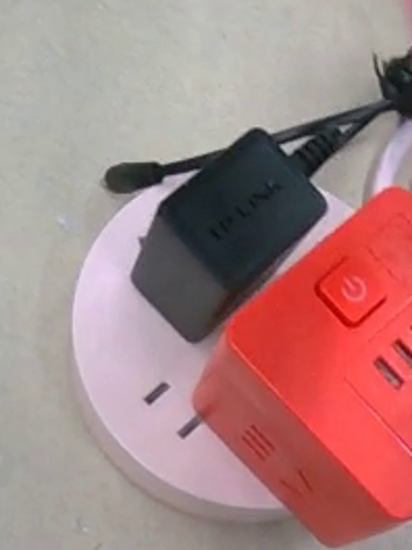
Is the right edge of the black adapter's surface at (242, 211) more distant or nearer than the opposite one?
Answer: more distant
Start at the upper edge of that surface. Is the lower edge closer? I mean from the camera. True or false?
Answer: true
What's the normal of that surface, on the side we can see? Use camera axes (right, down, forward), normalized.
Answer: x=0.20, y=-0.31, z=-0.93
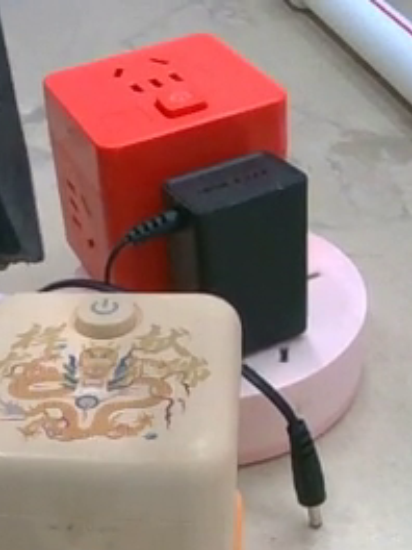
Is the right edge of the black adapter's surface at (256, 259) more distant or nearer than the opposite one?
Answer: more distant
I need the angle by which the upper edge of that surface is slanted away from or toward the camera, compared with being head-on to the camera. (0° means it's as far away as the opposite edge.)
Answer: toward by 28°
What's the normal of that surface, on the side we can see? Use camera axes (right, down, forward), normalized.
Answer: x=0.44, y=0.42, z=-0.79
